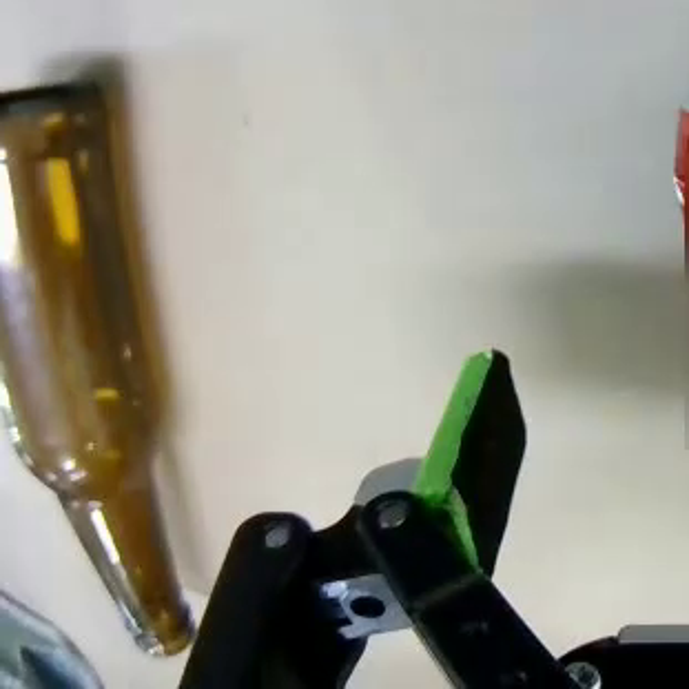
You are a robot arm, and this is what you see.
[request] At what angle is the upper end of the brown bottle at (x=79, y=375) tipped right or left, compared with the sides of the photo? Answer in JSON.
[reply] {"direction": "left", "degrees": 12}
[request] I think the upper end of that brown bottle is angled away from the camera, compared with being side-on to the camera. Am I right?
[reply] No.
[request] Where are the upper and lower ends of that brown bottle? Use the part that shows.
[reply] (x=44, y=86) and (x=166, y=654)
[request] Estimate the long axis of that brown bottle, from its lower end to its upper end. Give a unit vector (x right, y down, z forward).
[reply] [-0.07, -0.92, -0.40]
